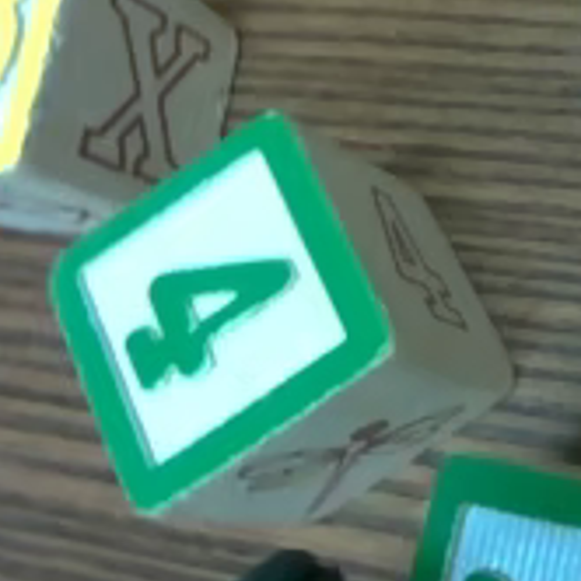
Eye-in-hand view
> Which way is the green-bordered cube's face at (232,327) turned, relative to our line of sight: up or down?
Up
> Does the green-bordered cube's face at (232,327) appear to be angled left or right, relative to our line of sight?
Left
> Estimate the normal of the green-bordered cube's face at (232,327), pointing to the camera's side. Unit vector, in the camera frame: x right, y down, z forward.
(-0.51, -0.22, -0.83)
